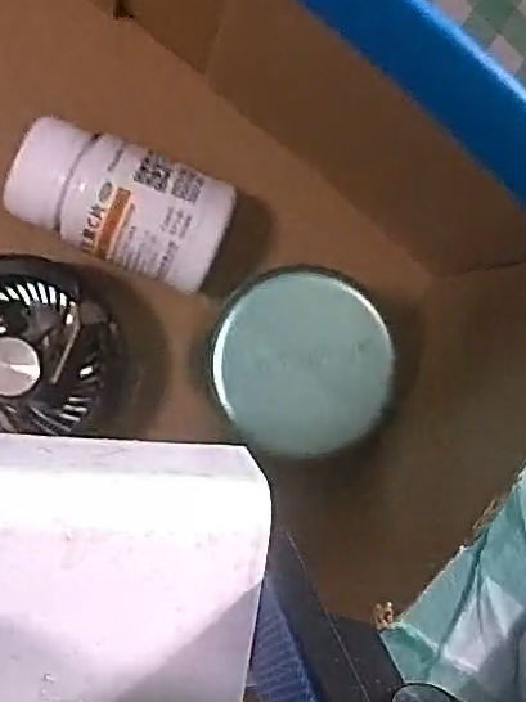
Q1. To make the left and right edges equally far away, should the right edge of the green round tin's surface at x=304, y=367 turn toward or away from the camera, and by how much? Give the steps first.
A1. Normal (right, down, forward): [0.16, 0.02, -0.99]
Result: turn it 12° toward the camera

